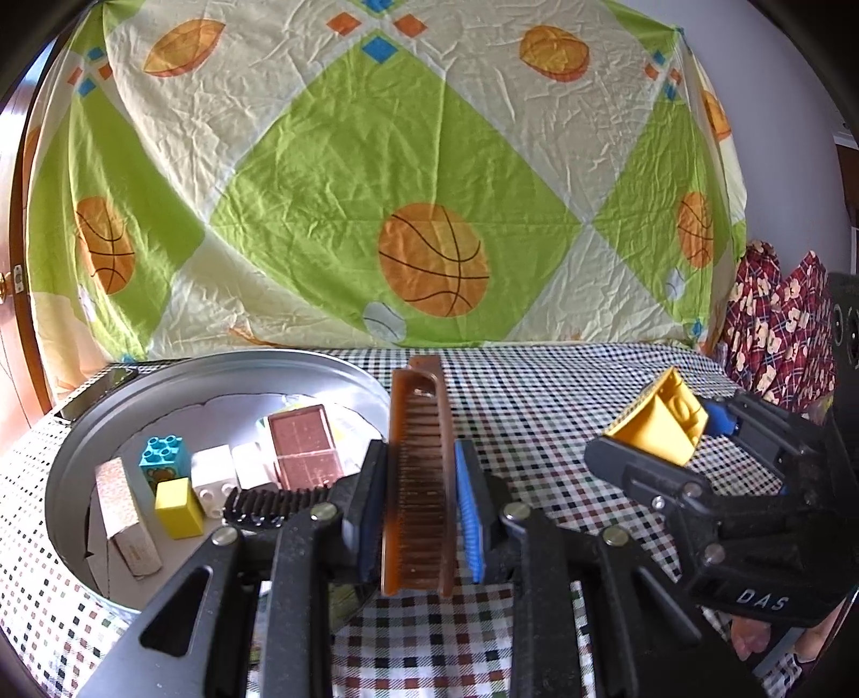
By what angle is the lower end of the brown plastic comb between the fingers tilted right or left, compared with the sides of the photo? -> right by 1°
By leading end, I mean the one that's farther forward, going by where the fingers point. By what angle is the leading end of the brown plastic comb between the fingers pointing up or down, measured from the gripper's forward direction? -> up by 42°
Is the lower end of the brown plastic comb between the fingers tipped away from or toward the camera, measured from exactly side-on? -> toward
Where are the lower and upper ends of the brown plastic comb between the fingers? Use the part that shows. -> 423,597 and 420,355
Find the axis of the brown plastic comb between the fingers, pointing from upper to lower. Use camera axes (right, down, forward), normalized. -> x=0.02, y=0.81, z=-0.59
